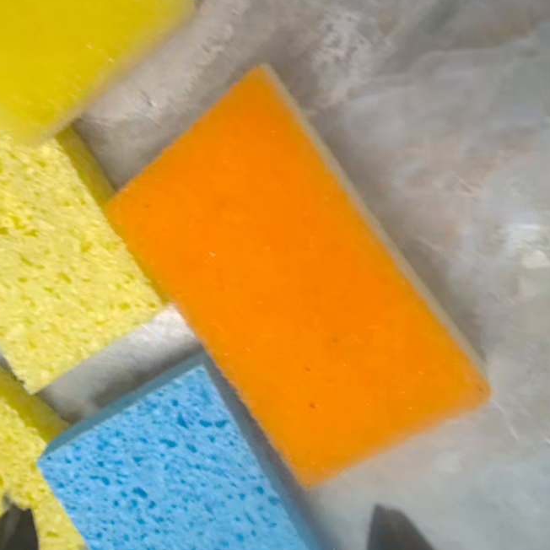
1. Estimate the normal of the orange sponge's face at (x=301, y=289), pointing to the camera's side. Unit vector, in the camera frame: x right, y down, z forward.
[-0.24, 0.33, -0.91]
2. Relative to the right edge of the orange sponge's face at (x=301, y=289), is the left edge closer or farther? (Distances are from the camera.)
farther
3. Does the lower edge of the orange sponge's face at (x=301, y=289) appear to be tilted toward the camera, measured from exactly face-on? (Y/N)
N
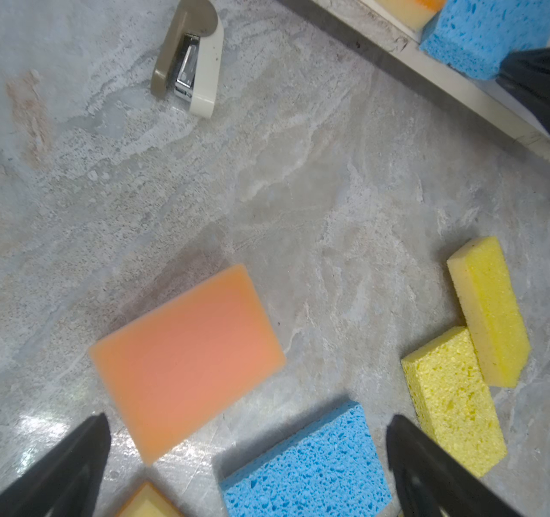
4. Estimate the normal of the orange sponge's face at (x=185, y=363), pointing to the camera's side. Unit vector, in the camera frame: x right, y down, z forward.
[0.40, -0.10, -0.91]
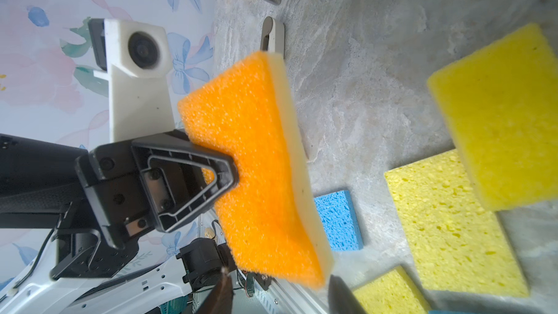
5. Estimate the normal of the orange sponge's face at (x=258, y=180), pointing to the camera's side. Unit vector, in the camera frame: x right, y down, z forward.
[-0.50, 0.24, -0.83]
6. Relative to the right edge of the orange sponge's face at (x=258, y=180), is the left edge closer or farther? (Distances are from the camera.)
farther
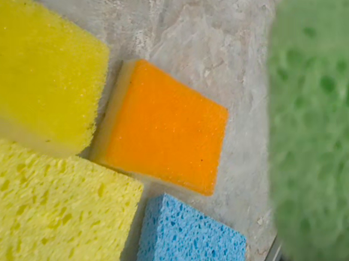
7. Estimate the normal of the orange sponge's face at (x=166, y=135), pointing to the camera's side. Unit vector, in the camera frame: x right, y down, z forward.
[0.72, -0.02, -0.70]
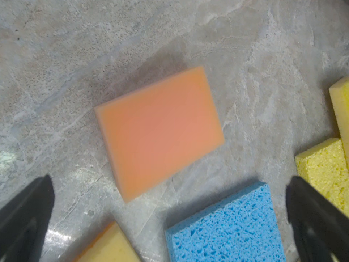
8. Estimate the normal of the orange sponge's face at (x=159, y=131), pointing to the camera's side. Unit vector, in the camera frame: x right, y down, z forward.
[0.42, 0.12, -0.90]
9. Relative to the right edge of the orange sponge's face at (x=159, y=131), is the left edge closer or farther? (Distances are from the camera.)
closer
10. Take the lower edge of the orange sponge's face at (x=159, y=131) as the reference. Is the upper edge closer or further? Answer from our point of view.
closer
